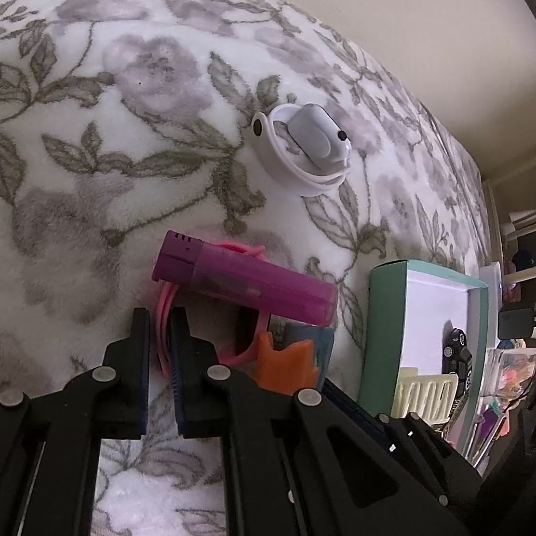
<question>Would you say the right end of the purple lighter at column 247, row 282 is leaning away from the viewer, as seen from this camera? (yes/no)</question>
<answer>yes</answer>
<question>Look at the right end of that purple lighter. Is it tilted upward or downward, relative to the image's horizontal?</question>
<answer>down</answer>
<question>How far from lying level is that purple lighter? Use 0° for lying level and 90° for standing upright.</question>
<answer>5 degrees</answer>
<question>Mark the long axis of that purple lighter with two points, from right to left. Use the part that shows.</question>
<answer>column 335, row 310 and column 159, row 253</answer>
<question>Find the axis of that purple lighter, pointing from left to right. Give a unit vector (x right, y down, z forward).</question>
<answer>[0.87, 0.30, 0.39]</answer>
